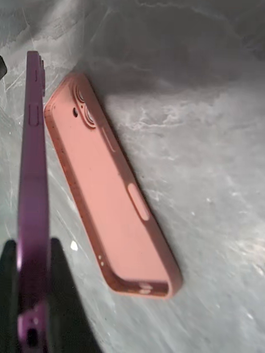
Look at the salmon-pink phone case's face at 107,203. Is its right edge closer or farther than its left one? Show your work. Normal (right, down, forward): (-0.69, 0.31, -0.65)
Result: Closer.
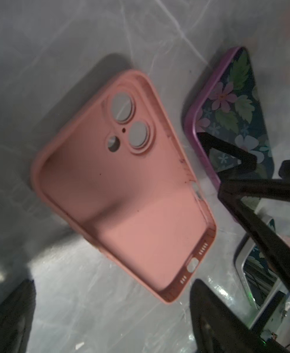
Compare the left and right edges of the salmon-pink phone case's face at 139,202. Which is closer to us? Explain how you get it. Normal (right, down, forward): (0.63, 0.23, -0.74)
Result: Left.
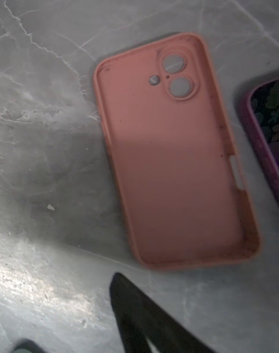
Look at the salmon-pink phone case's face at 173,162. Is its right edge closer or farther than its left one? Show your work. Normal (right, down, forward): (0.35, -0.04, -0.94)
Result: Farther.
